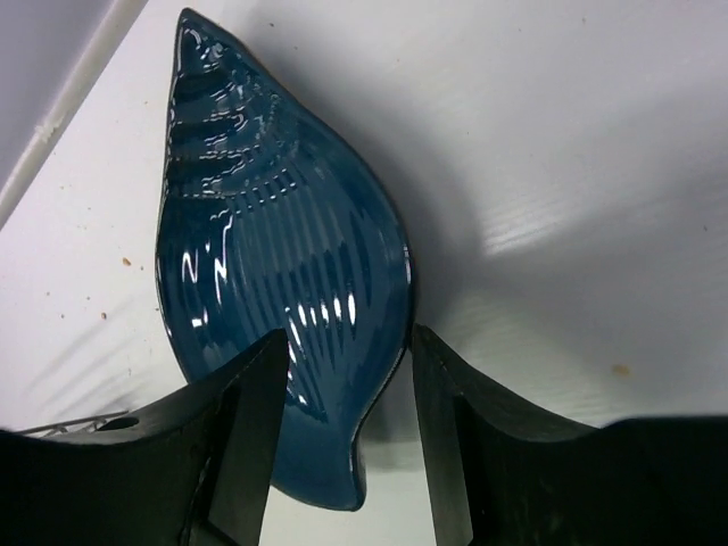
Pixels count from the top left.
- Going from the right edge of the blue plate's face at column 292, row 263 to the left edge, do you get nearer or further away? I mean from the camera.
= further away
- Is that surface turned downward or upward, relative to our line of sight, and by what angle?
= down by 7°
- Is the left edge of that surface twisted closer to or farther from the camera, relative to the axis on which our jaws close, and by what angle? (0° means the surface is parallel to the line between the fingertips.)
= farther by 32°
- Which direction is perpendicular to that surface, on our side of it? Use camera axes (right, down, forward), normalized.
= (-0.53, 0.10, -0.84)
